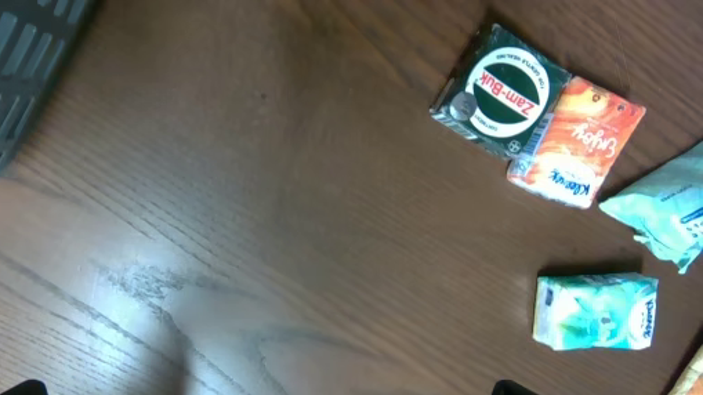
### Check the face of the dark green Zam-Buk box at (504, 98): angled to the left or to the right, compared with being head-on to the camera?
Right.

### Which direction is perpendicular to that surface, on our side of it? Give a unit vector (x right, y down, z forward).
x=0.22, y=0.12, z=-0.97

